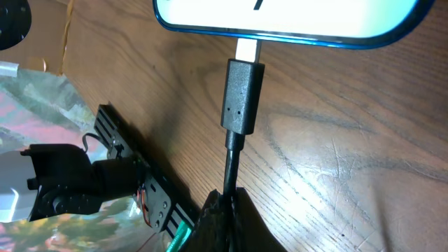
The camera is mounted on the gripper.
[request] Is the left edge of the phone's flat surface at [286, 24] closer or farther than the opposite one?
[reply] farther
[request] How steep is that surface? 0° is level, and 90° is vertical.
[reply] 11 deg
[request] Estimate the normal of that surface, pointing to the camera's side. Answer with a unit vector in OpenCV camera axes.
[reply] x=-0.54, y=0.16, z=-0.82
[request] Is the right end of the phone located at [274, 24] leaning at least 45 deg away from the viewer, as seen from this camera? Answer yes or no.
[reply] no
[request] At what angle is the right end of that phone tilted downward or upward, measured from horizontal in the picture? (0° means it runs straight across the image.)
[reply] downward by 3 deg
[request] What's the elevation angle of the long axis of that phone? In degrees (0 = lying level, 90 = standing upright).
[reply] 8 deg
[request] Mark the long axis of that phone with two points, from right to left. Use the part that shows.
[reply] [420, 32] and [154, 18]
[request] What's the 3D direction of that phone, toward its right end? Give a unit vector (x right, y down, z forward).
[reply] x=0.83, y=0.27, z=-0.49
